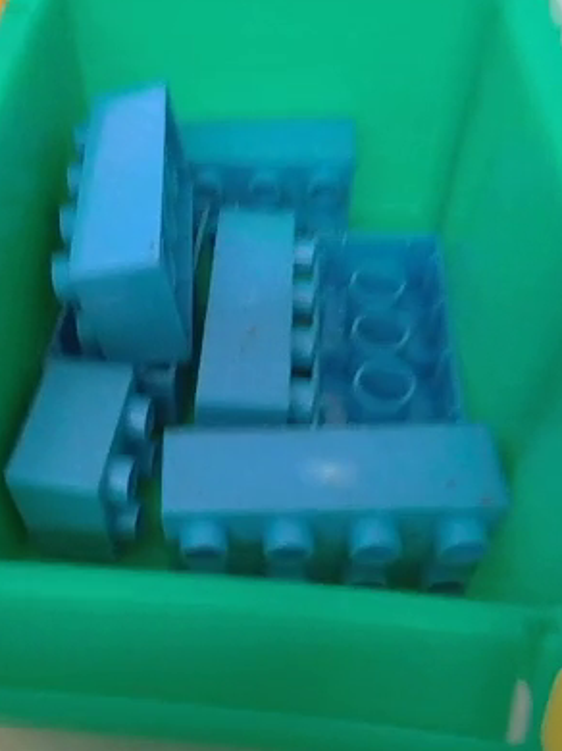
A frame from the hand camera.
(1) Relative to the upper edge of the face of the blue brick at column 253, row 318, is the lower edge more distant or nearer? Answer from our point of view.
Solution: Nearer
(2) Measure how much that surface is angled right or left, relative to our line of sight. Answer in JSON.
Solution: {"direction": "right", "degrees": 1}
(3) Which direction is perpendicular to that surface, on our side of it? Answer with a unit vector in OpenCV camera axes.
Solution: [0.04, -0.66, -0.75]
